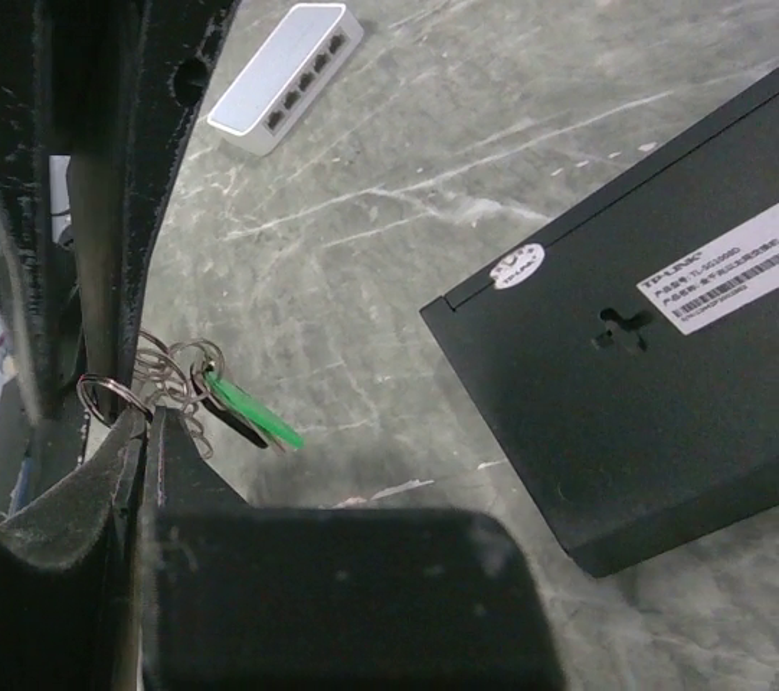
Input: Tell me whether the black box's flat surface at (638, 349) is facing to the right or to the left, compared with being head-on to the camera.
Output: left
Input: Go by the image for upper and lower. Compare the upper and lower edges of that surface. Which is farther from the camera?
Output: upper
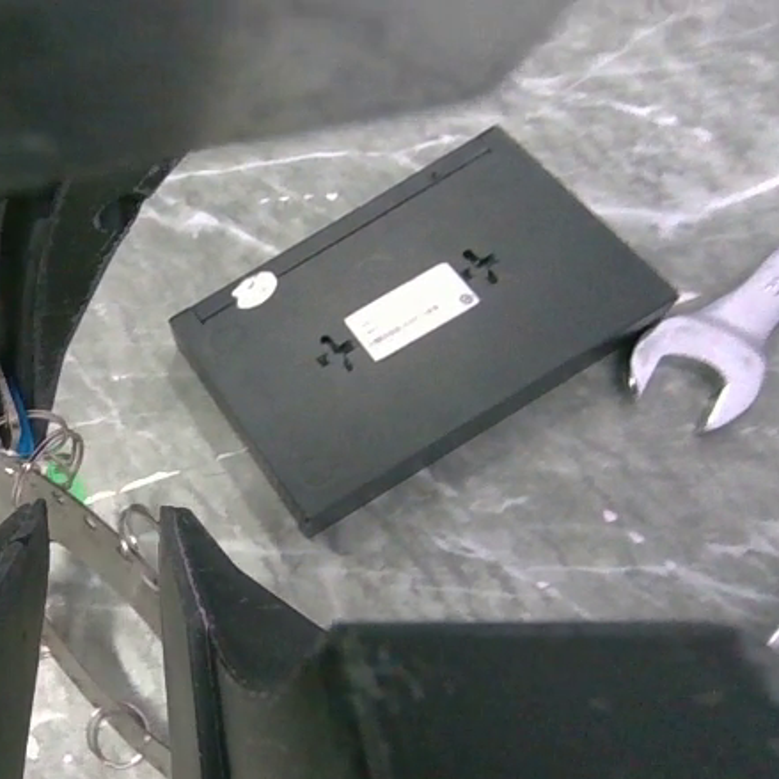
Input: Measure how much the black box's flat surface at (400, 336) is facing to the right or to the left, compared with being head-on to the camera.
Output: right by 7 degrees
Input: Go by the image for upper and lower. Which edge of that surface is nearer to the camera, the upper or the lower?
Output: lower
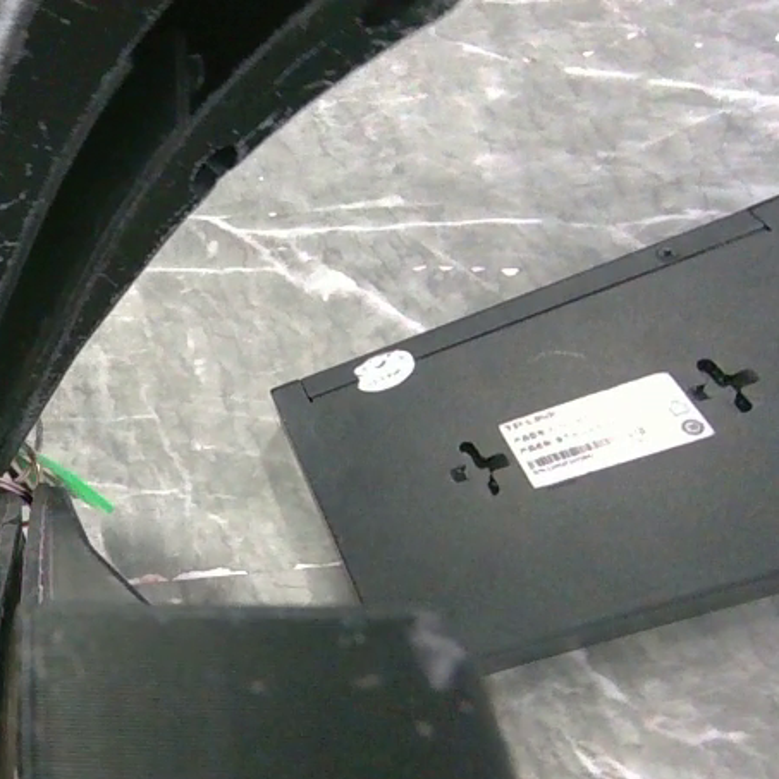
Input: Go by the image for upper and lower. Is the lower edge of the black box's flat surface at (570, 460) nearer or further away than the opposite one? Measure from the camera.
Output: nearer
